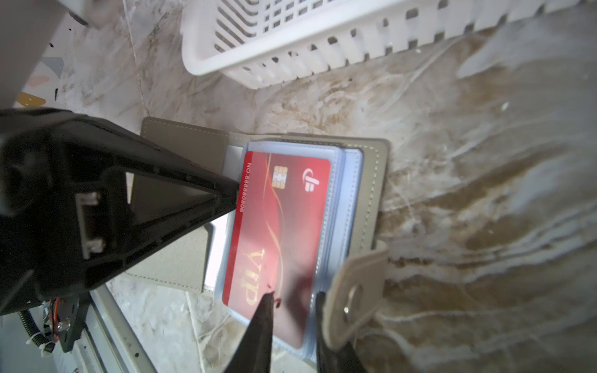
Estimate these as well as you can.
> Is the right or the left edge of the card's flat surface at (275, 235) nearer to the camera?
right
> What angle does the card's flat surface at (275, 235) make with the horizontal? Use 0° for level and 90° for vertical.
2 degrees
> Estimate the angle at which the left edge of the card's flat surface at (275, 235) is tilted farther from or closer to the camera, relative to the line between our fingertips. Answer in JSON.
{"direction": "farther", "degrees": 28}
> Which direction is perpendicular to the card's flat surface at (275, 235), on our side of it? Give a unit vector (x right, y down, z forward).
(-0.45, -0.10, -0.89)
